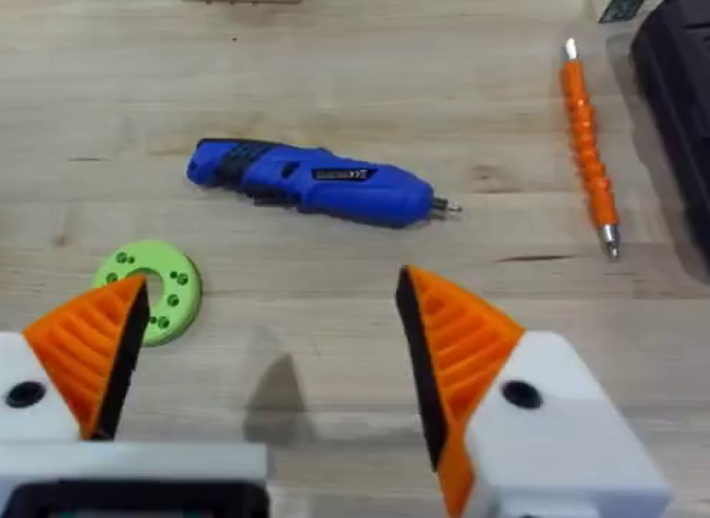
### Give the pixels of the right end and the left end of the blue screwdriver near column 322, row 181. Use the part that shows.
column 461, row 211 and column 190, row 153

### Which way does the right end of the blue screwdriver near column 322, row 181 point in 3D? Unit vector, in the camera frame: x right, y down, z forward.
[0.97, 0.25, -0.08]

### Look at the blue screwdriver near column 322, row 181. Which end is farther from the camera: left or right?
Left

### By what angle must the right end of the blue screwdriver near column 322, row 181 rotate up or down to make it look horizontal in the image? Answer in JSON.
{"turn": "up", "degrees": 12}

